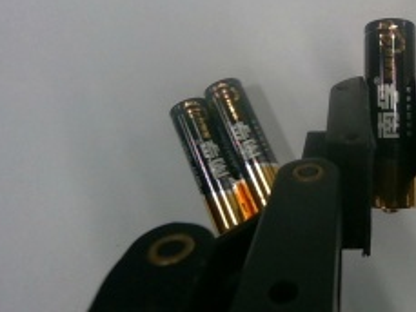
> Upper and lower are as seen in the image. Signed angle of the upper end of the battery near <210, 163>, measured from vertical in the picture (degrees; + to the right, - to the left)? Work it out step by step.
Ends: upper <182, 101>; lower <238, 224>
Result: -25
